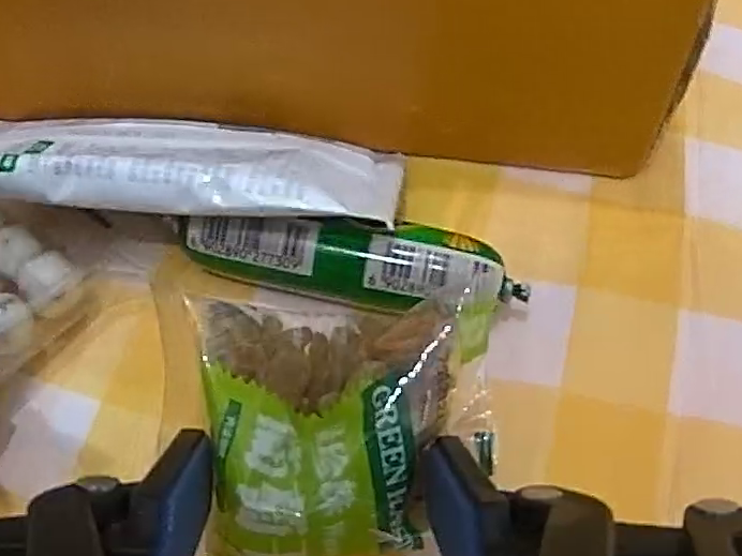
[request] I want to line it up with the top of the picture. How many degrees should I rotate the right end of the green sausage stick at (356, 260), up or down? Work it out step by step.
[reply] Ends: right (531, 276); left (181, 245)
Result: Turn it 5° up.
